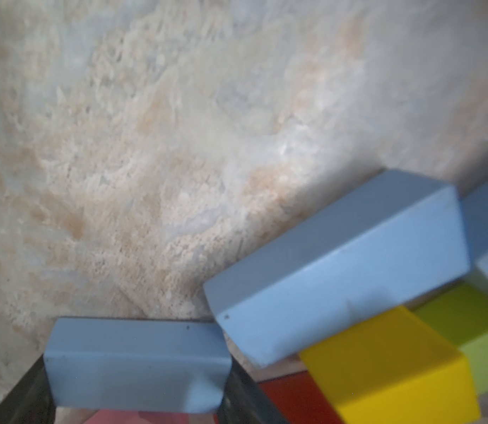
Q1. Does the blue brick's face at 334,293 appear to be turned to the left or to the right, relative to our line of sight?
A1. To the right

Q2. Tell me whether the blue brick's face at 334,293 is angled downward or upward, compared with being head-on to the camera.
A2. Downward

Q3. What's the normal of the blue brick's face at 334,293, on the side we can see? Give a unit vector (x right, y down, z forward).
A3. [0.37, 0.38, -0.85]

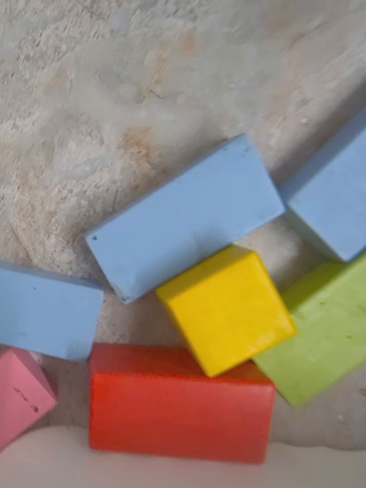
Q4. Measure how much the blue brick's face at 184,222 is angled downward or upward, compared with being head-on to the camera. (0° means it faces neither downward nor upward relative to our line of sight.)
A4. Downward by 6 degrees

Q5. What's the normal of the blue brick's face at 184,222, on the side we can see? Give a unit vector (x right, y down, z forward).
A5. [0.27, 0.14, -0.95]

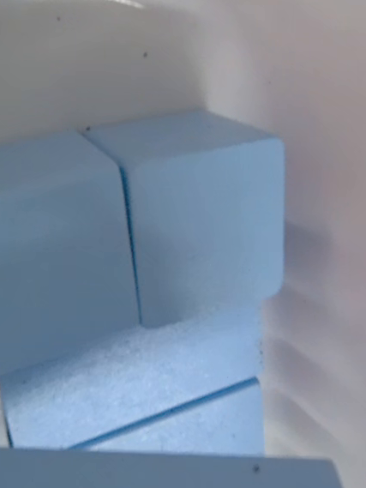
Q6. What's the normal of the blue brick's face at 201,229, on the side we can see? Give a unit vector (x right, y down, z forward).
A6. [0.36, 0.42, -0.83]

